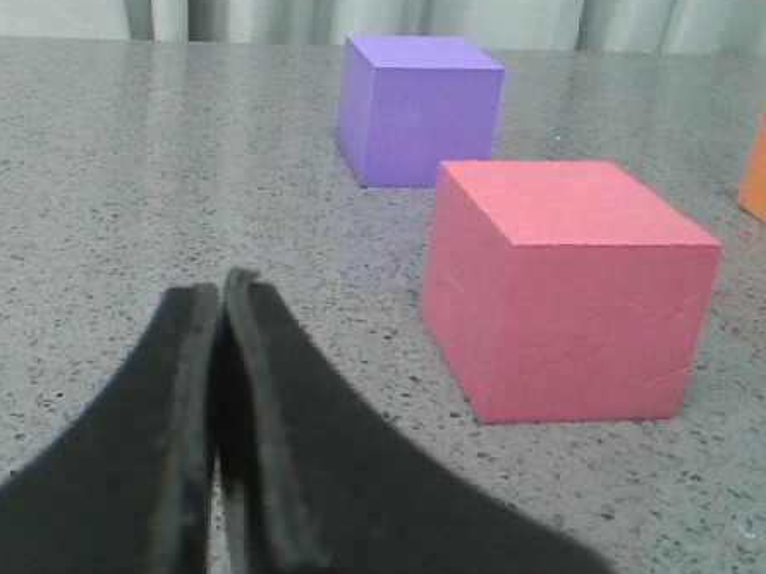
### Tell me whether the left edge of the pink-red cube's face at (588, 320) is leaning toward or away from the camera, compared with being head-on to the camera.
toward the camera

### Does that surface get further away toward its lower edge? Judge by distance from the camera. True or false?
true

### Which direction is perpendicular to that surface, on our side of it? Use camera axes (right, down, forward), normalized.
x=0.23, y=0.51, z=-0.83

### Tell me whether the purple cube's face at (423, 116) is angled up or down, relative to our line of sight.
down

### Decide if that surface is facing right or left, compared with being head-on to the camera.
right

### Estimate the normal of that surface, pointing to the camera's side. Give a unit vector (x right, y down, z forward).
x=0.21, y=0.52, z=-0.83

